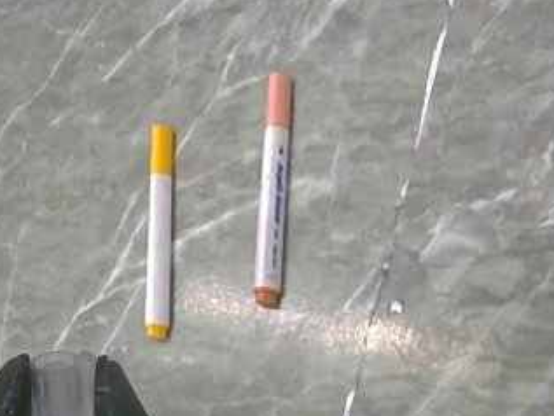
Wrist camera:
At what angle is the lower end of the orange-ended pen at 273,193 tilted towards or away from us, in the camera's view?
Towards by 21°.
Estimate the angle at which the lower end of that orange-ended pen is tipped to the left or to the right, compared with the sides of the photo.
Left by 3°.
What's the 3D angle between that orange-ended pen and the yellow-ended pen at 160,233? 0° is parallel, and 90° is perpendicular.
4°.
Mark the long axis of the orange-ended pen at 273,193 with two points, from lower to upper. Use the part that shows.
266,306 and 280,74
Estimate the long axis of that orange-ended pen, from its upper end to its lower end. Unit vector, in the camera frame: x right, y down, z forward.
x=-0.04, y=0.94, z=-0.33
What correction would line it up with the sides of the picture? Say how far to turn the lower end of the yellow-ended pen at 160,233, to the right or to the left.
Turn it right by 2°.
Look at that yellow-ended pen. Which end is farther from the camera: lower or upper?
Upper.
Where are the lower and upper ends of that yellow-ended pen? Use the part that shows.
156,339 and 164,125
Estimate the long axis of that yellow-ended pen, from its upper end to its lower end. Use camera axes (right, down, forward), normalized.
x=0.02, y=0.93, z=-0.36
